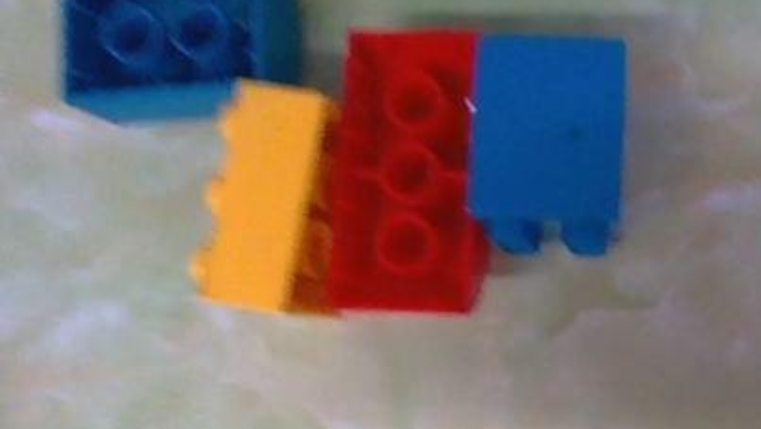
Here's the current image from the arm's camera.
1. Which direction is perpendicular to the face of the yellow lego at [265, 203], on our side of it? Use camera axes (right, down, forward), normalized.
(-0.33, -0.16, -0.93)
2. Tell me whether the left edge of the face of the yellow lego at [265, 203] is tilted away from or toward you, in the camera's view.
Away from me.
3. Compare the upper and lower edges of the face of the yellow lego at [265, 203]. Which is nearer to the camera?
The lower edge.
